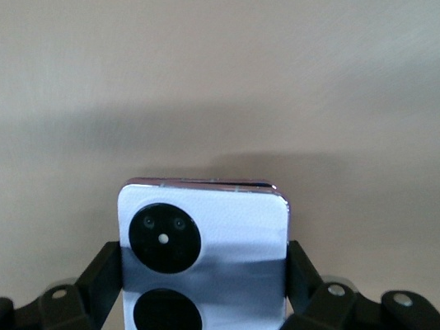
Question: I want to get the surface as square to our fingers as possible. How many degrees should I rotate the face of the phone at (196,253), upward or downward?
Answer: Turn it upward by 4 degrees

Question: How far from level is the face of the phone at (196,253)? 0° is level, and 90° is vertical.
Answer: 3 degrees

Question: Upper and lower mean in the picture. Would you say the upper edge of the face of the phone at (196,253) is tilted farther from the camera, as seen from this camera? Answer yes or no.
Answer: No

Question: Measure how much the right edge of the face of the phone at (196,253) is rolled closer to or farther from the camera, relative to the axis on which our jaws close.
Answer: Closer to the camera by 6 degrees

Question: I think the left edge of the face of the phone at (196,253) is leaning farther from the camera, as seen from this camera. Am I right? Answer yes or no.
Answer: Yes

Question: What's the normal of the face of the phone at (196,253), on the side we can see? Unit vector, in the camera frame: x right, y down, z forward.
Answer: [-0.11, 0.27, -0.96]

